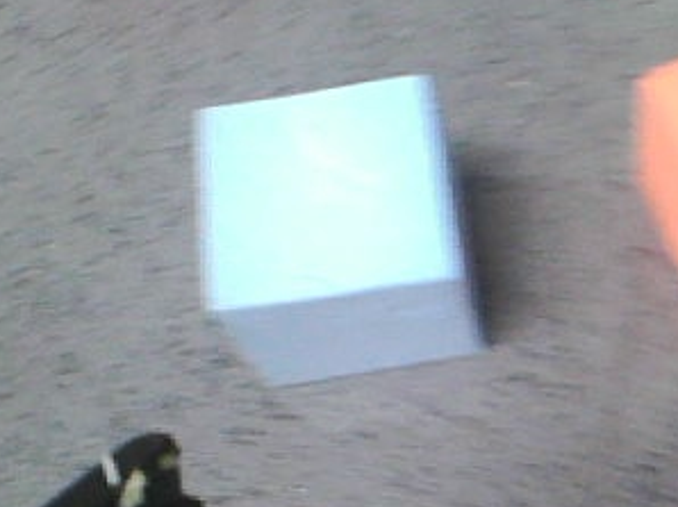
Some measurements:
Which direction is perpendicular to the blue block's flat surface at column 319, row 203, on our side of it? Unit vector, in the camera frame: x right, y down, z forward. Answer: (-0.19, -0.41, -0.89)
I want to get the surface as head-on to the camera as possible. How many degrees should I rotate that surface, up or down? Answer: turn it down by 27 deg
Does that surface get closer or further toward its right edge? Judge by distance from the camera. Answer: closer
